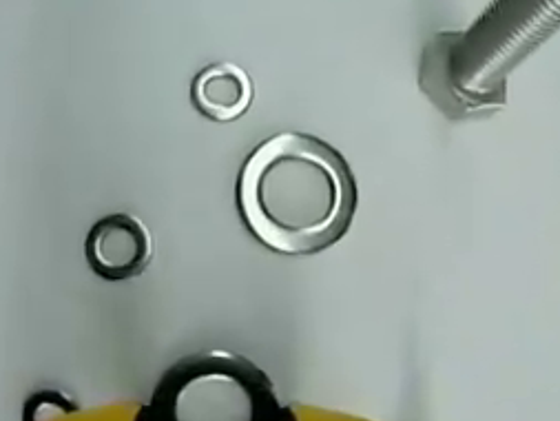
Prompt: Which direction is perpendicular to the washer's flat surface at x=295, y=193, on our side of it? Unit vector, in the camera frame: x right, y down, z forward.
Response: x=0.16, y=-0.21, z=-0.96

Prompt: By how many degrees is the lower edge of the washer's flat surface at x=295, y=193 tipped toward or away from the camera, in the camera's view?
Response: toward the camera by 14 degrees

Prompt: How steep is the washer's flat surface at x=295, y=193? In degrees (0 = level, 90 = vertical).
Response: 0 degrees

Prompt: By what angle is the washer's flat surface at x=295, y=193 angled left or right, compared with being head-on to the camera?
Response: right by 11 degrees

